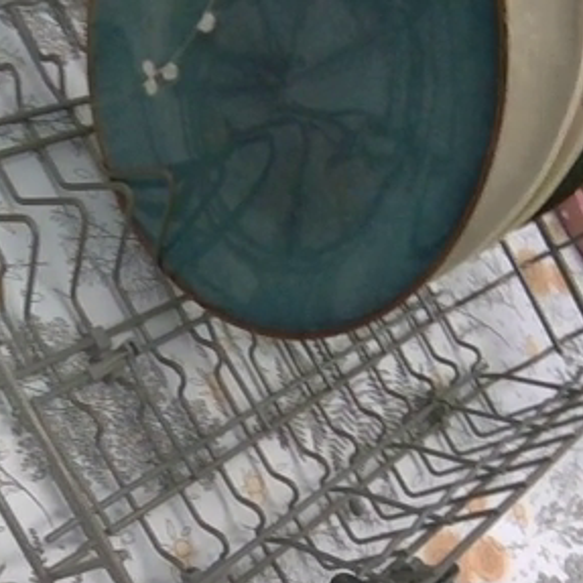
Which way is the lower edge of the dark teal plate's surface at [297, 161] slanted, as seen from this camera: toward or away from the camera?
away

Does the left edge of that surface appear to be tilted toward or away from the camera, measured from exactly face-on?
away

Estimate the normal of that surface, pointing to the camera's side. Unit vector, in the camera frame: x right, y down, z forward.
[-0.61, 0.23, -0.76]

